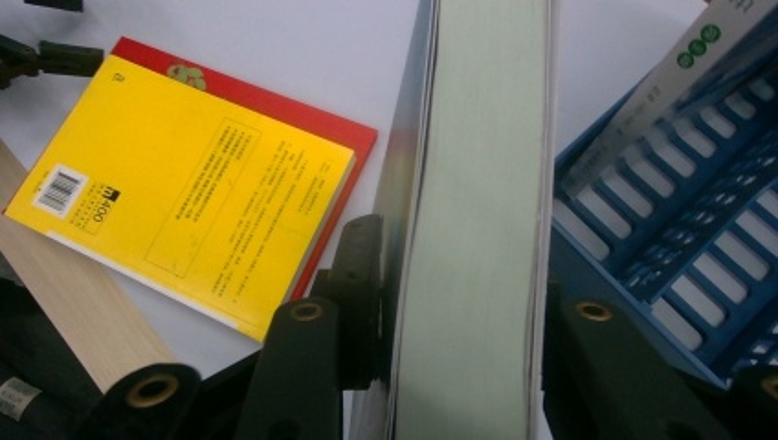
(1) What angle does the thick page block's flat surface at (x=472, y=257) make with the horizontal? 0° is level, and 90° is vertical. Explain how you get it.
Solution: Normal (right, down, forward): x=-0.10, y=-0.16, z=-0.98
Up: x=-0.05, y=-0.24, z=-0.97
Result: 6 degrees
